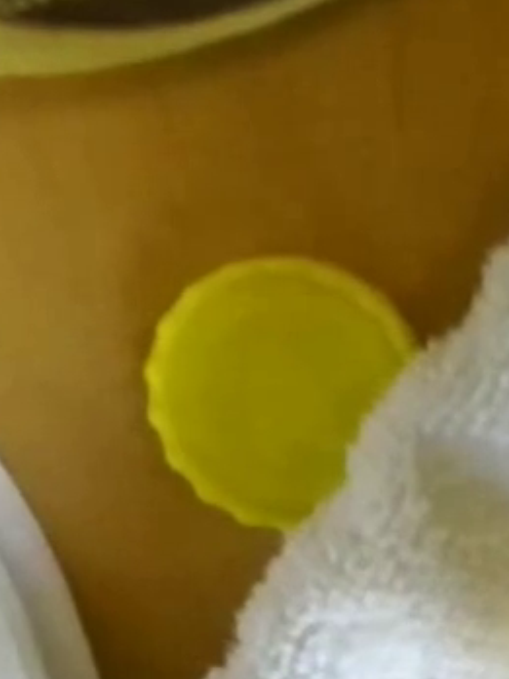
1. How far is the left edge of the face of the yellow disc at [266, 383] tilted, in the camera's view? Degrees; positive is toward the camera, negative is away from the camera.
-16
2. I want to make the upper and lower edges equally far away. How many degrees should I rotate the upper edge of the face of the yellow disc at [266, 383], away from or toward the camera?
Turn it away from the camera by 10 degrees.
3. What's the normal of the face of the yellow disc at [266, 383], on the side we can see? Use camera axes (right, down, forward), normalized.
[-0.28, 0.13, -0.95]
